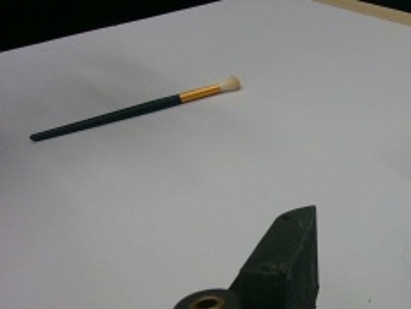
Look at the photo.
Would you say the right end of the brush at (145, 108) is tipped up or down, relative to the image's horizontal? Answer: up
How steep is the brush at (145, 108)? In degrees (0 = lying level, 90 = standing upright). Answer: 1°
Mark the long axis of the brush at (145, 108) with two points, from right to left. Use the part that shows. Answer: (240, 82) and (30, 139)
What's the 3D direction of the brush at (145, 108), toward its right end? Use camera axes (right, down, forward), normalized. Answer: (0.93, -0.36, 0.09)
